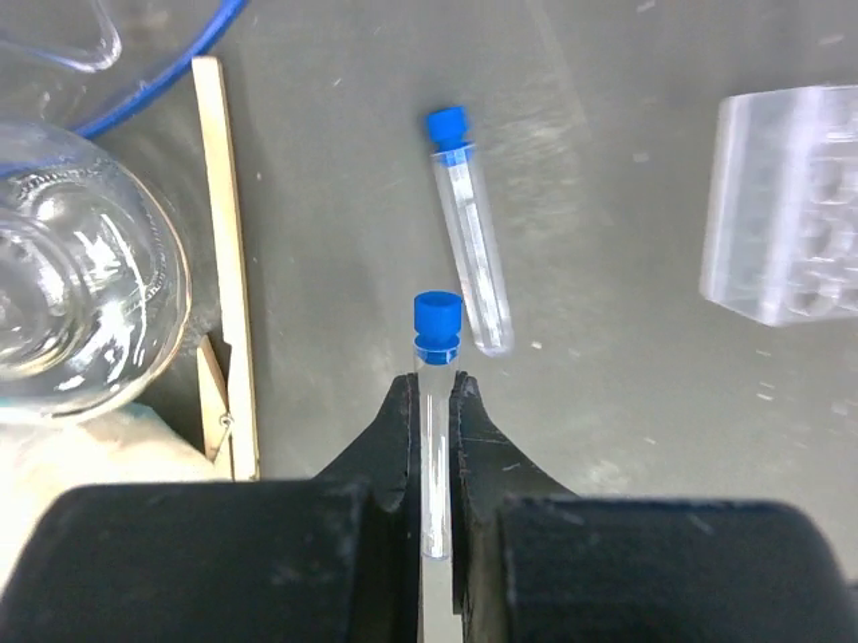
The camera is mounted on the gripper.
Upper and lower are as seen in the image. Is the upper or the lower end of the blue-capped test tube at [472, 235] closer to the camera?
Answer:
Upper
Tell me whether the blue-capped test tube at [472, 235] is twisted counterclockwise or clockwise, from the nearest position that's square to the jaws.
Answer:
Counterclockwise
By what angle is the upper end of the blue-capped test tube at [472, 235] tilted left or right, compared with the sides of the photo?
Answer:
13 degrees left
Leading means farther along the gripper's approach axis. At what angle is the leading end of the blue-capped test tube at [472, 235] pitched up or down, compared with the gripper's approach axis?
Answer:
63 degrees up
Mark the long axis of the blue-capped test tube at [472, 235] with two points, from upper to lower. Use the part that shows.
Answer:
[443, 109] and [499, 355]
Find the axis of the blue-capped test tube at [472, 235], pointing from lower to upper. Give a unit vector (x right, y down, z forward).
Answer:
(-0.25, -0.90, -0.36)
